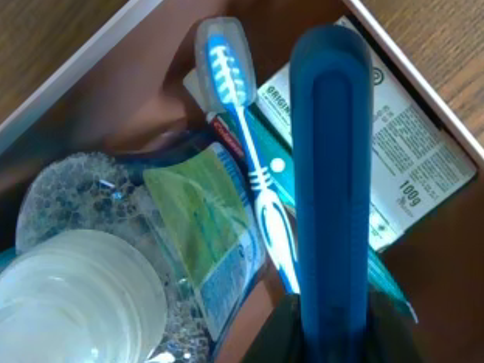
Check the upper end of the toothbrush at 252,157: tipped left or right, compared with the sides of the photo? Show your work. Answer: Ends: upper 209,19; lower 295,293
Result: left
